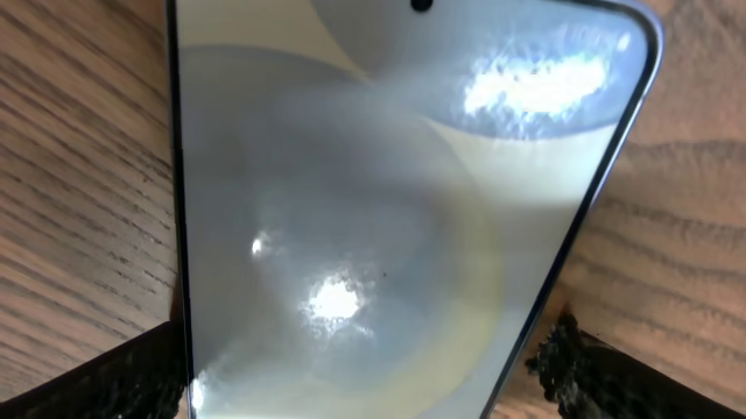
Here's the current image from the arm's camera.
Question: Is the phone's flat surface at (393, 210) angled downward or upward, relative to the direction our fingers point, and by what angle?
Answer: 1 deg upward

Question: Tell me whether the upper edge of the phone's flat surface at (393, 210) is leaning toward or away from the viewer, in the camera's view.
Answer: Toward the viewer

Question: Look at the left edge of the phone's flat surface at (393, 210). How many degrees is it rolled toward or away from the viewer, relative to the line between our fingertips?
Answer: 1 deg away from the viewer

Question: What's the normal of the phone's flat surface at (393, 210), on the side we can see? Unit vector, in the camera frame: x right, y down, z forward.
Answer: x=-0.02, y=0.43, z=-0.90

